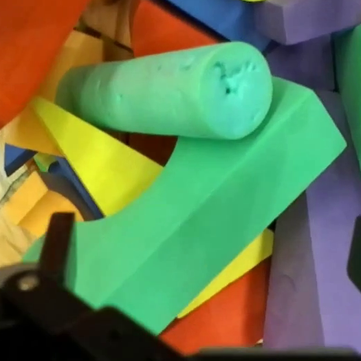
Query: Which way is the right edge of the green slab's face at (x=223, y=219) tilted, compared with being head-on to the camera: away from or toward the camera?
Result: away
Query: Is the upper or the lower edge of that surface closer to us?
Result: upper
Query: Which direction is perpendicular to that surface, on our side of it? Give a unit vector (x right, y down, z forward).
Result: [0.41, 0.34, -0.85]
